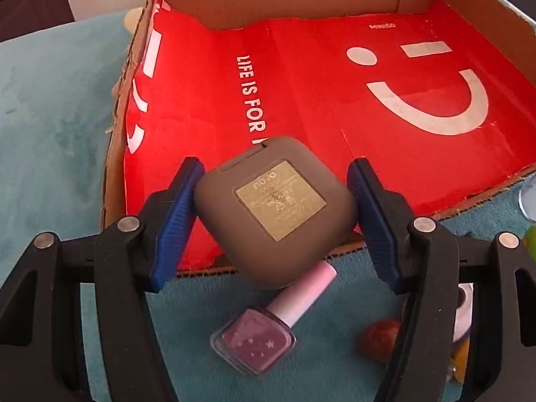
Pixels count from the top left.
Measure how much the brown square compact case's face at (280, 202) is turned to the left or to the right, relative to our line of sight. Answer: 8 degrees right
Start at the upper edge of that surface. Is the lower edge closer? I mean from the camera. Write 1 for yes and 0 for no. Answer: 1
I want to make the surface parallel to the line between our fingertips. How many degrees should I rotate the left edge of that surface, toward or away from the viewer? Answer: turn it 5 degrees away from the viewer
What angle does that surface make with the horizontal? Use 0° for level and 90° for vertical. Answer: 8 degrees
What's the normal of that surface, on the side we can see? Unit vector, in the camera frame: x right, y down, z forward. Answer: [0.09, -0.37, -0.93]
